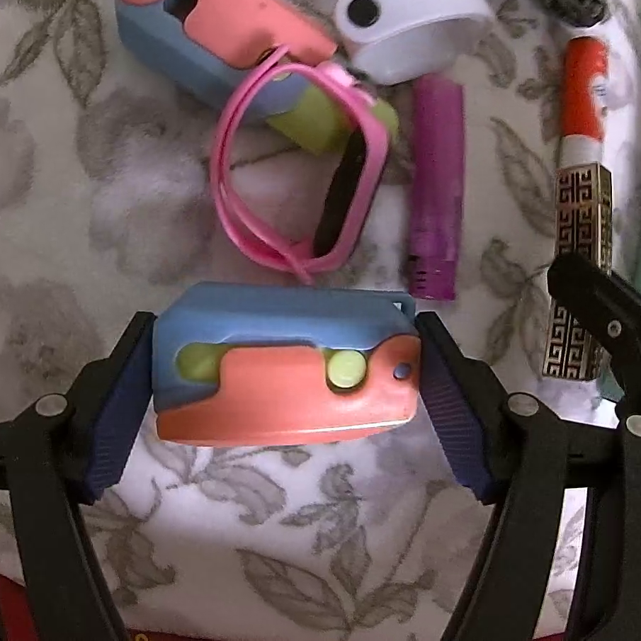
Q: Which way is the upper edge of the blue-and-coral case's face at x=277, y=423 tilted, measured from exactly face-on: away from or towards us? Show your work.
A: Normal (right, down, forward): (0.15, 0.09, -0.98)
Result: Towards.
